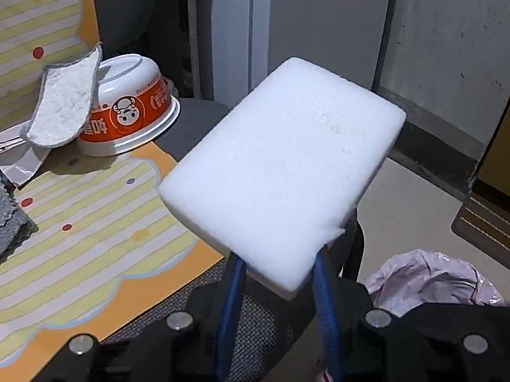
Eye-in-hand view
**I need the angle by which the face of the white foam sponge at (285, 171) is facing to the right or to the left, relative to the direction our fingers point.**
to the right by 2°

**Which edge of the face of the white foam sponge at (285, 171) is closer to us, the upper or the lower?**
the lower edge

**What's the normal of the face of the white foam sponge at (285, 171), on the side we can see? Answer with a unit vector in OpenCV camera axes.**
(-0.02, -0.46, -0.89)

